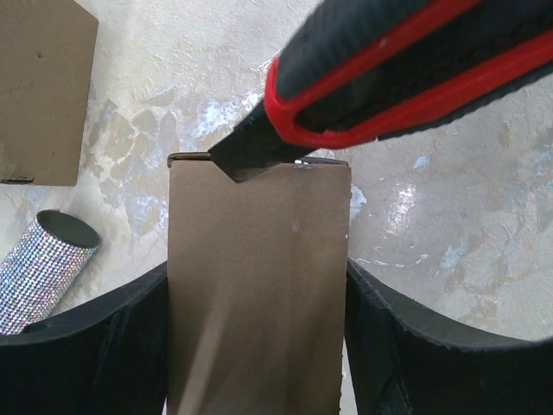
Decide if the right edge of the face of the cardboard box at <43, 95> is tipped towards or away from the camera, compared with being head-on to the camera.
away from the camera
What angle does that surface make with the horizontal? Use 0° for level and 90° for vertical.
89 degrees
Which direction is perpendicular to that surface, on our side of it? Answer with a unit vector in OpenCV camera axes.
x=0.98, y=0.17, z=-0.09
